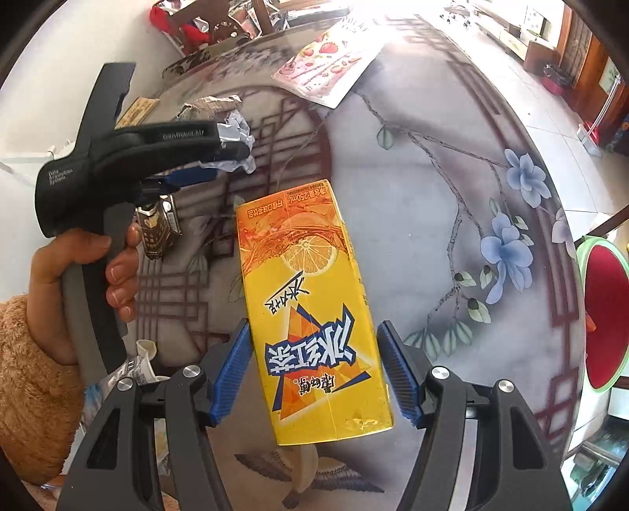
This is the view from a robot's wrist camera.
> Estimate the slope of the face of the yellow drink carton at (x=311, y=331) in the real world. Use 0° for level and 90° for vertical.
8 deg
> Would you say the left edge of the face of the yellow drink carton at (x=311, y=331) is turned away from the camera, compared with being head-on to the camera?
yes
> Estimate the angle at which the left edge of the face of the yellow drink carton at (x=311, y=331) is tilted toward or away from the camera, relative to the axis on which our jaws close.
10 deg away
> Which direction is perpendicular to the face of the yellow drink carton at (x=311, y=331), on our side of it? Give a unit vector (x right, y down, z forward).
[-0.18, -0.38, -0.91]
